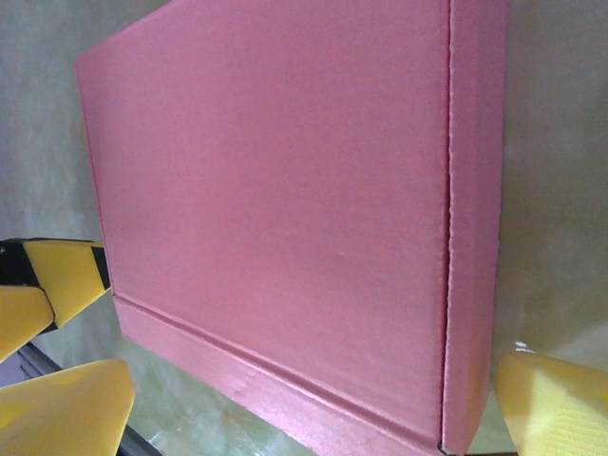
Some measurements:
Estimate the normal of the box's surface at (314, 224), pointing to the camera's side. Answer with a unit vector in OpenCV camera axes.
x=-0.65, y=0.17, z=-0.74
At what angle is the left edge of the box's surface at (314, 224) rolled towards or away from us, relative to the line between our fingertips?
away by 39°
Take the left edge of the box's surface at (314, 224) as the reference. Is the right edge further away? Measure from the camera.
no
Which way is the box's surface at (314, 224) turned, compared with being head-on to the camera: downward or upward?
down
